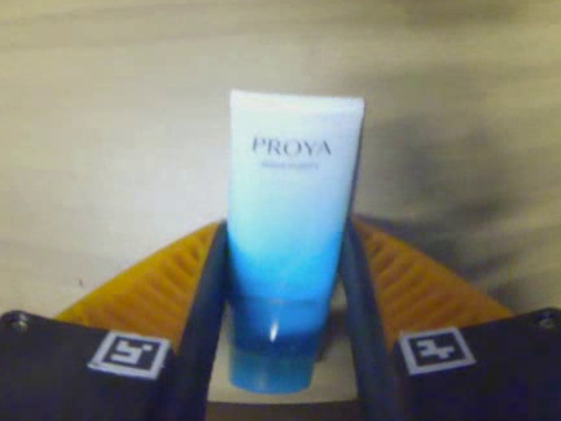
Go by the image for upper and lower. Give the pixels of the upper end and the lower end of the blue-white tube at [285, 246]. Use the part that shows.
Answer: [295, 94] and [276, 393]
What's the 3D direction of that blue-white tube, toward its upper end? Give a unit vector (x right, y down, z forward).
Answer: x=0.05, y=-0.95, z=-0.31
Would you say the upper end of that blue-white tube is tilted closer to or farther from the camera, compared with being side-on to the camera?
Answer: closer
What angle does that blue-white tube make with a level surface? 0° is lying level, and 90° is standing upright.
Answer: 13°
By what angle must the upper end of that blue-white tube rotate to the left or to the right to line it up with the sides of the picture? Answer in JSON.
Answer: {"turn": "left", "degrees": 4}
